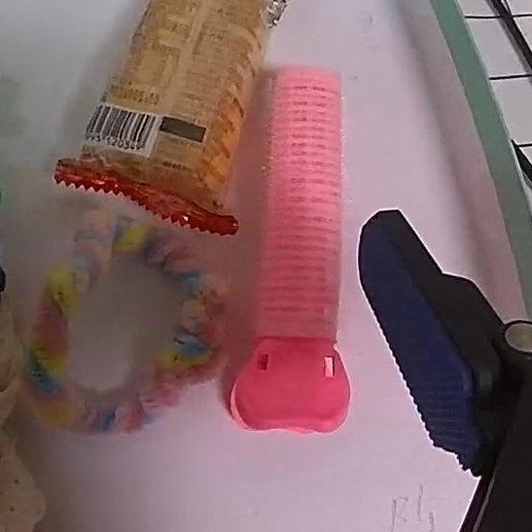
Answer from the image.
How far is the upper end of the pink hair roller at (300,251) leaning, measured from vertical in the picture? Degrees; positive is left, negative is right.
-3
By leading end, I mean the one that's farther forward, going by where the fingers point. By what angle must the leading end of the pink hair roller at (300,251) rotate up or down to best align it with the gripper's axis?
Turn it down by 40°
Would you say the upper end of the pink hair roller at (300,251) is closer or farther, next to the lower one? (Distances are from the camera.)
Farther
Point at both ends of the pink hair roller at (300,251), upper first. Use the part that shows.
(306,67) and (285,432)
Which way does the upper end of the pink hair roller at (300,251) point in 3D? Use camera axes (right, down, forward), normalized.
(0.07, -0.96, 0.28)
